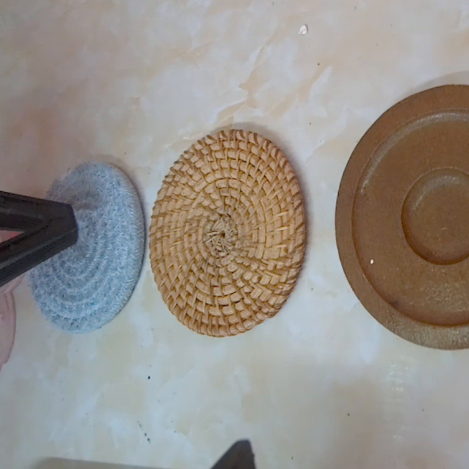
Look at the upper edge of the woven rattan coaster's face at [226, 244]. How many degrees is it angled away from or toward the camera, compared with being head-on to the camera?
Away from the camera by 6°.

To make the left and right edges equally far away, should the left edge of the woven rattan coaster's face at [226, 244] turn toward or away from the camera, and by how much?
Turn it toward the camera by 42°.

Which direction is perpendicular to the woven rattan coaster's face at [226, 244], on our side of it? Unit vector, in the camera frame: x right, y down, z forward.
(-0.65, -0.09, -0.75)

